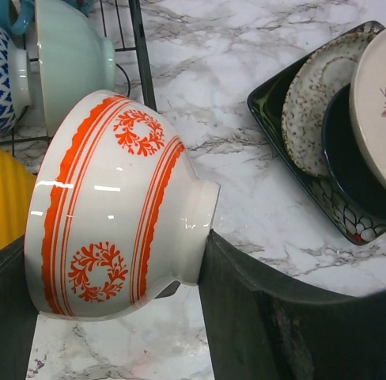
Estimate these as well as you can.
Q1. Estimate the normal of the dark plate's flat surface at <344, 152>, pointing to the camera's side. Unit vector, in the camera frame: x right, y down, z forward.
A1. [0.35, -0.14, -0.92]

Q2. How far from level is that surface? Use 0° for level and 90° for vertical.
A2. 9 deg

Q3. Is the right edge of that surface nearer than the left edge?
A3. nope

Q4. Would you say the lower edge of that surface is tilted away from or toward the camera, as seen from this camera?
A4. toward the camera

